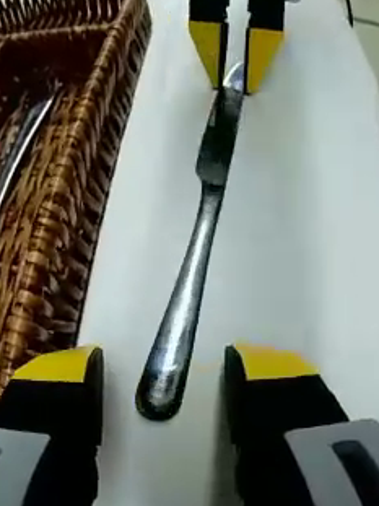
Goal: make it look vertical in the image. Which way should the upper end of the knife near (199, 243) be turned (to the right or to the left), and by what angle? turn it 13° to the left
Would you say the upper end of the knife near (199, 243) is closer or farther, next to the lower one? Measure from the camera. farther
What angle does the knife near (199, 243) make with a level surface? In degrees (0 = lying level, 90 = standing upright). 0°
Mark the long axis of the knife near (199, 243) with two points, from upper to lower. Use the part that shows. (234, 62) and (154, 420)
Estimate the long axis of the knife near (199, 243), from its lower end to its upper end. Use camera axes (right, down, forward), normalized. x=0.21, y=-0.90, z=0.37
